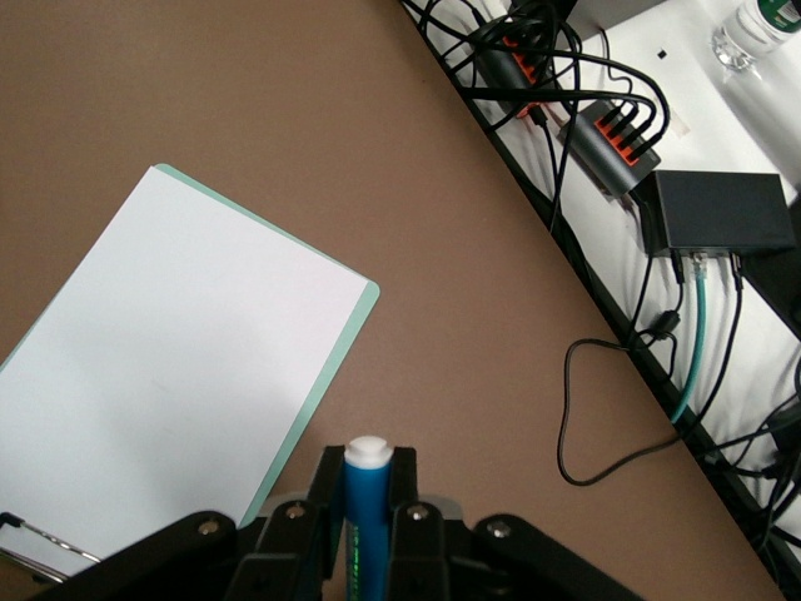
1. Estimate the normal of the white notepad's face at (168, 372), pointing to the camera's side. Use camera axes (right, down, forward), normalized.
(0.18, -0.20, -0.96)
